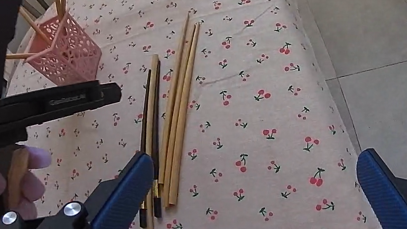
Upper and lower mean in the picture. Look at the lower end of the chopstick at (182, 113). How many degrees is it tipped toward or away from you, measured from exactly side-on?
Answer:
toward me by 23°
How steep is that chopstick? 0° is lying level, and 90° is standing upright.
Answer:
0°
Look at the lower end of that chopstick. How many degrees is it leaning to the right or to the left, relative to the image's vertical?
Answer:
to the left by 8°
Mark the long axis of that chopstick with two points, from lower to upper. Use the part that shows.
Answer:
(172, 205) and (197, 22)
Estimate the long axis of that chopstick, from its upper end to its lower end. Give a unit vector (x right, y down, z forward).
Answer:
x=-0.10, y=0.93, z=-0.35
